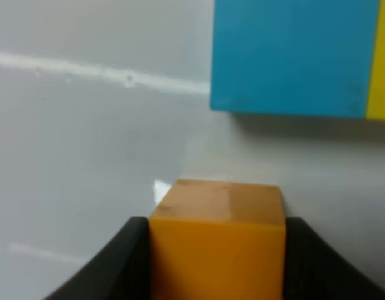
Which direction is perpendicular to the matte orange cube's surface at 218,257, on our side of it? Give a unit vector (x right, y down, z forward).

x=-0.15, y=0.17, z=-0.97

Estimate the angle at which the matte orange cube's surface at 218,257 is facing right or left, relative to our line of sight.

6° left.

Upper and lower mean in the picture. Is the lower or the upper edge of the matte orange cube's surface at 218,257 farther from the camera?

Lower.

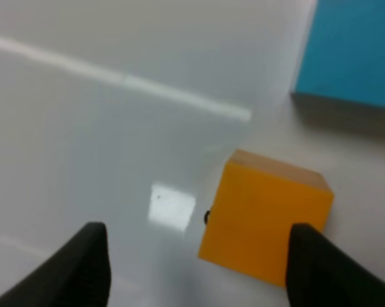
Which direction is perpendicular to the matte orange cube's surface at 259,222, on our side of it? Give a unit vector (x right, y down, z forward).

x=-0.23, y=0.11, z=-0.97

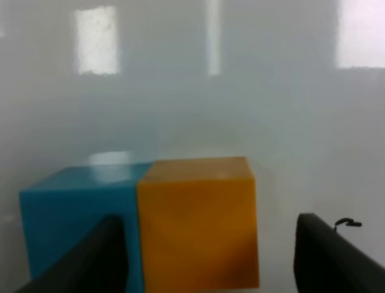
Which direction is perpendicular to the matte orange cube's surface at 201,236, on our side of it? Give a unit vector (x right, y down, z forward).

x=0.00, y=0.13, z=-0.99

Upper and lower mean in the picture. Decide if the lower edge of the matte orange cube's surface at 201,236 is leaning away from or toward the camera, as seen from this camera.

Away.

